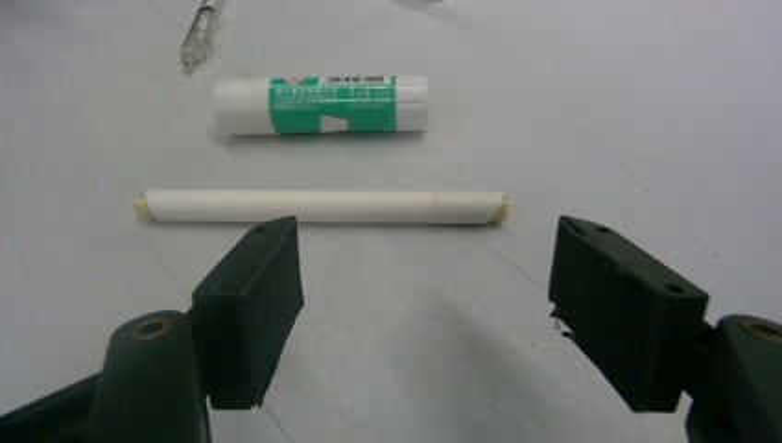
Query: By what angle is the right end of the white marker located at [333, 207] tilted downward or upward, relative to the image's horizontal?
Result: 1° downward
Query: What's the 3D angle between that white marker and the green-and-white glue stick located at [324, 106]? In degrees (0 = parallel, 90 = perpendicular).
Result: 3°
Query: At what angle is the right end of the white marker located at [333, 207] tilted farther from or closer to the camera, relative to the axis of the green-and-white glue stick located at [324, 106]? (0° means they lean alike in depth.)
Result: 0°
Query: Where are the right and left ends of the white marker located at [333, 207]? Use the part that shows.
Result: [508, 208] and [135, 205]
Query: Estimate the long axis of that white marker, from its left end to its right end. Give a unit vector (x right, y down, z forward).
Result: [1.00, 0.01, -0.04]
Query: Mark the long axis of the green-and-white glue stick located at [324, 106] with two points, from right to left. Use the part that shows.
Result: [427, 101] and [214, 111]
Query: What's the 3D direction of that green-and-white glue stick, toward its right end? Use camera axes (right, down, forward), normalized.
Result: [1.00, -0.04, -0.03]
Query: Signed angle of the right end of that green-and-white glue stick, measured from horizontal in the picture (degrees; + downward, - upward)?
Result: -3
